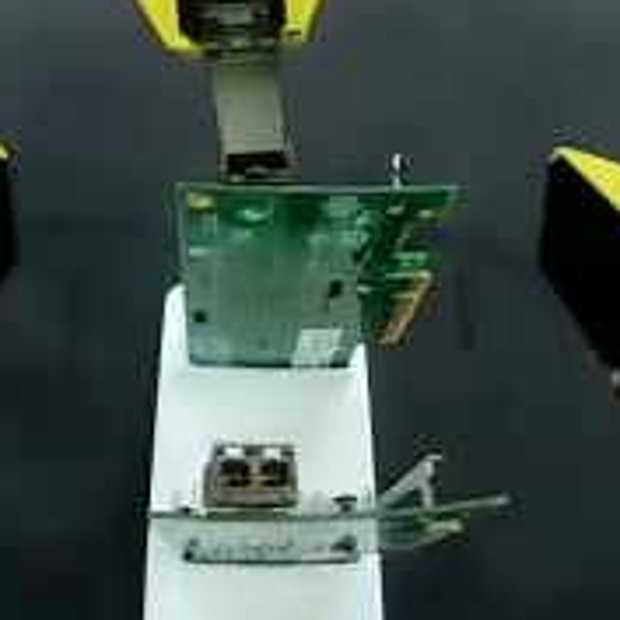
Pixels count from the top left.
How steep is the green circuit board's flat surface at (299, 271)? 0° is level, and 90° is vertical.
89 degrees
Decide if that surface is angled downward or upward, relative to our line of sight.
Down
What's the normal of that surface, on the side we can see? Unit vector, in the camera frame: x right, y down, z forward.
x=0.02, y=0.91, z=-0.40
